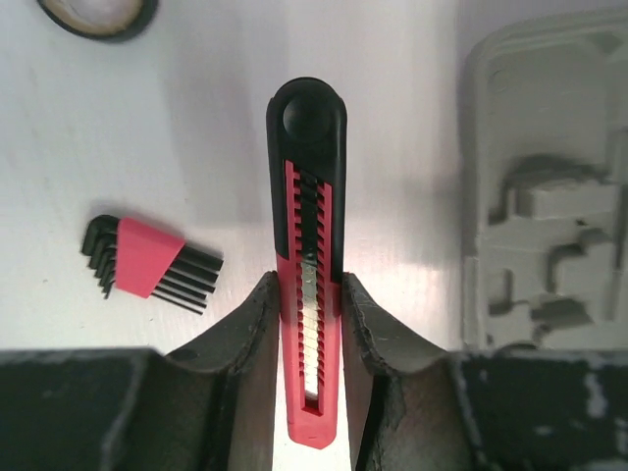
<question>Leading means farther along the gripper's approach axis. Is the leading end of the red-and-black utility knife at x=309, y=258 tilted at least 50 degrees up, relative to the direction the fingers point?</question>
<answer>yes</answer>
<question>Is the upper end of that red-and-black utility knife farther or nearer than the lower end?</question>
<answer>nearer</answer>
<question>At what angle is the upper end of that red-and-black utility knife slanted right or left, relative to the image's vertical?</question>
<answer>2 degrees left</answer>
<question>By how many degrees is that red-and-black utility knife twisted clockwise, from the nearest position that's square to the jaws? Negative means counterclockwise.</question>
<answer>-1</answer>
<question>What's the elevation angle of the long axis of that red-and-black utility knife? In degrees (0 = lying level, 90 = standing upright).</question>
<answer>7 degrees</answer>
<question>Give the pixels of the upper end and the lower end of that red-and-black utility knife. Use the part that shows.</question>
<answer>x=303, y=78 and x=316, y=448</answer>
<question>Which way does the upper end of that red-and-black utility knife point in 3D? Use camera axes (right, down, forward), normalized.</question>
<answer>(-0.03, -0.90, -0.43)</answer>
